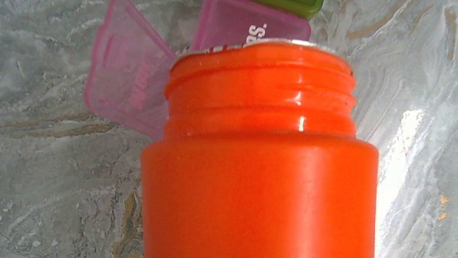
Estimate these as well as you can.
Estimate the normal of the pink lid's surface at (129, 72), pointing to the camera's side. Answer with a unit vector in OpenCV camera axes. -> [0.04, -0.16, -0.99]
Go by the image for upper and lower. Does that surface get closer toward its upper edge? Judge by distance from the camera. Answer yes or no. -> no
